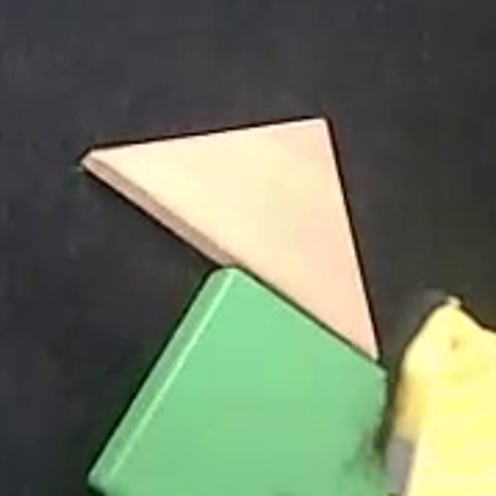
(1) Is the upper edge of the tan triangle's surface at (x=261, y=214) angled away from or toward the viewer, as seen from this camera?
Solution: Away.
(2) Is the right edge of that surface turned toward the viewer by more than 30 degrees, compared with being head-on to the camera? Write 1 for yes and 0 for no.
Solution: 0
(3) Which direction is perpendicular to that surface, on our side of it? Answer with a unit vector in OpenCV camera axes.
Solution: (0.35, -0.12, -0.93)
